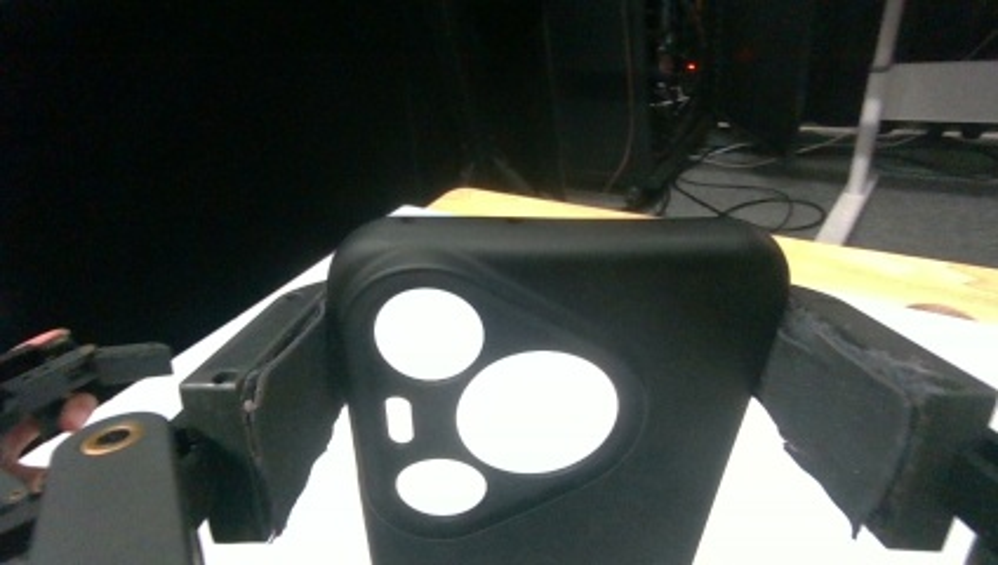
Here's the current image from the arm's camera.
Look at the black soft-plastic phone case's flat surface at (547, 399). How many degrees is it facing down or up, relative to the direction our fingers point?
Down by 4°

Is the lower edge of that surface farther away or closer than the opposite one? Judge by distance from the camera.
Farther away

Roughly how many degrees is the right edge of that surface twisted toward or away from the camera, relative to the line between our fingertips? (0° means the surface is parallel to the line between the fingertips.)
Away by 2°

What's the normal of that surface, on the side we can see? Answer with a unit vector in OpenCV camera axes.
[0.03, 0.37, -0.93]

